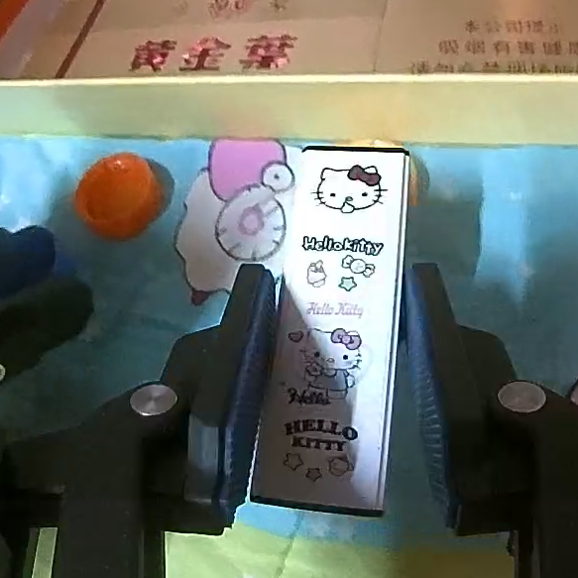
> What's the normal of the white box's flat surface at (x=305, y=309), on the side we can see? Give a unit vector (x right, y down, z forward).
[-0.21, -0.29, -0.93]
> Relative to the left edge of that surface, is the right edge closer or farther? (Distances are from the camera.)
Closer.
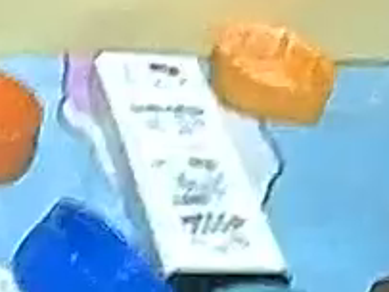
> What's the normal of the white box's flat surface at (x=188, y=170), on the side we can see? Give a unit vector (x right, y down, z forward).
[0.17, -0.82, -0.55]
